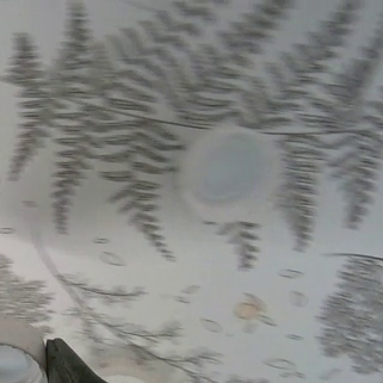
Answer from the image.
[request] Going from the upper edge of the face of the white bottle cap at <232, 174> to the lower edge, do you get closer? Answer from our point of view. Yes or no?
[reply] no
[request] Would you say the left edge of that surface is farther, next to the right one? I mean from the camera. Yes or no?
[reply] no
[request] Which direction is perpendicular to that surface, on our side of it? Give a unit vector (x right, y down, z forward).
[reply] x=0.21, y=0.30, z=-0.93
